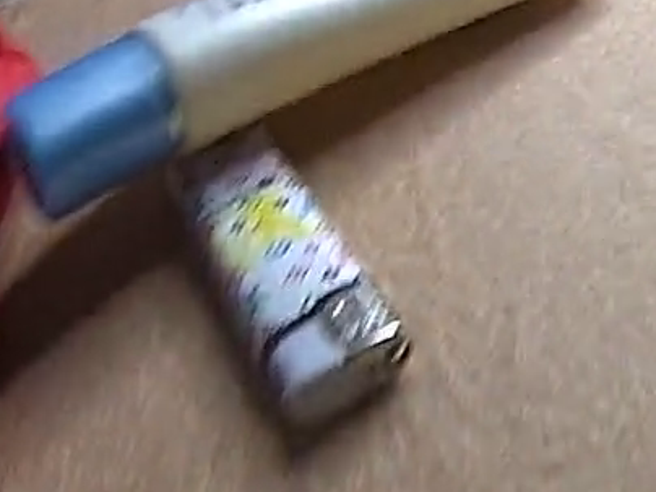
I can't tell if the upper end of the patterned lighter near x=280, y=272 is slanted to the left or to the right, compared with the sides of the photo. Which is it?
to the left
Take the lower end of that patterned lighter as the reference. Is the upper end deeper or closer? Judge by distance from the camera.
deeper
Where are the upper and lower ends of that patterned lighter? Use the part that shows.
x=213, y=136 and x=353, y=407
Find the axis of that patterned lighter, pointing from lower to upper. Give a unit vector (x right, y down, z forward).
(-0.35, -0.56, 0.75)
